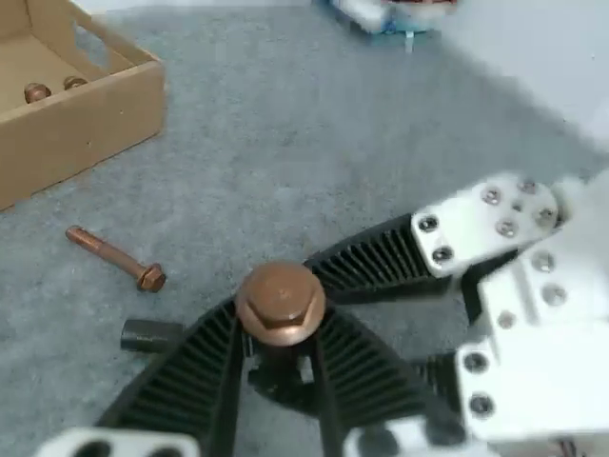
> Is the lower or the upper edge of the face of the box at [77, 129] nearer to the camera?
Upper
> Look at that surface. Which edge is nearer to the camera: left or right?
Left
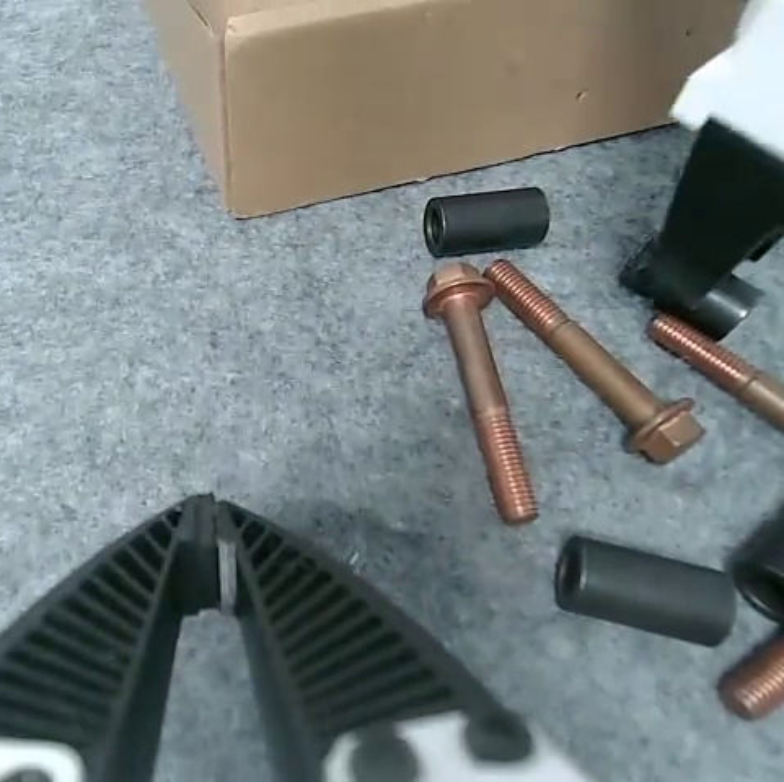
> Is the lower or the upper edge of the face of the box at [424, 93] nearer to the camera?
Upper
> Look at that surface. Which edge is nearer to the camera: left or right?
Left
